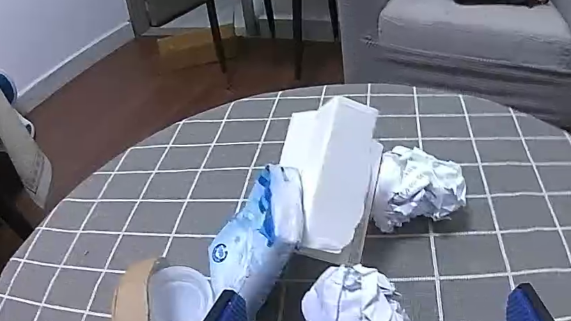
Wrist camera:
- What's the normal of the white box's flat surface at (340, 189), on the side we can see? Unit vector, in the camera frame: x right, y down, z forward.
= x=0.36, y=-0.17, z=-0.92
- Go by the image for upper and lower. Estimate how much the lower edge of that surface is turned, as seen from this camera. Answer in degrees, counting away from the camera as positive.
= -7
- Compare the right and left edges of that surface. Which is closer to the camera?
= the left edge
